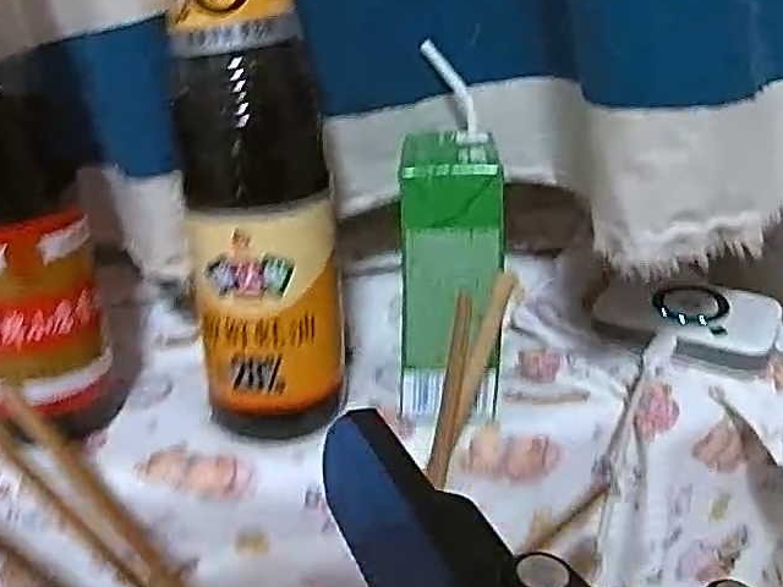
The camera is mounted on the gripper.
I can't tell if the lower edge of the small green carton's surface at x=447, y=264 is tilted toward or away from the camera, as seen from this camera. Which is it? away
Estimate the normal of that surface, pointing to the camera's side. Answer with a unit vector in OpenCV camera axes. x=-0.04, y=0.39, z=-0.92
